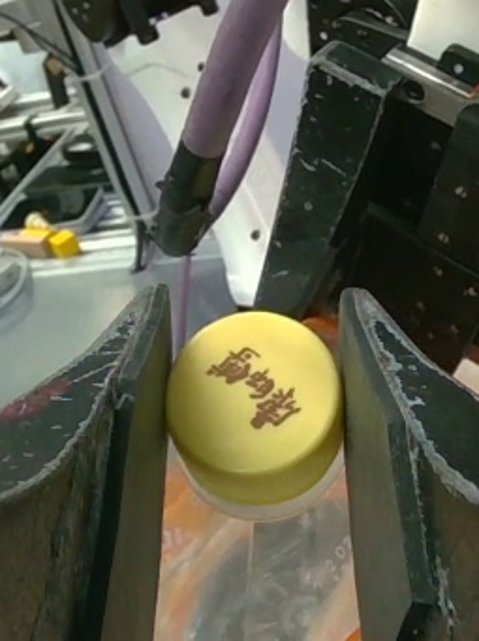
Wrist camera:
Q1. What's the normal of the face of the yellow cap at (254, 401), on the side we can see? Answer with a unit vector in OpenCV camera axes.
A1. x=-0.08, y=-0.44, z=-0.89

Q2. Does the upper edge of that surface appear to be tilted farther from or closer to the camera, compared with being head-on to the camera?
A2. farther

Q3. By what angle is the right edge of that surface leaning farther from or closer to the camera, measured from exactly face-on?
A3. closer by 4 degrees

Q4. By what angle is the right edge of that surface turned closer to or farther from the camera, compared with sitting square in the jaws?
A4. closer by 3 degrees

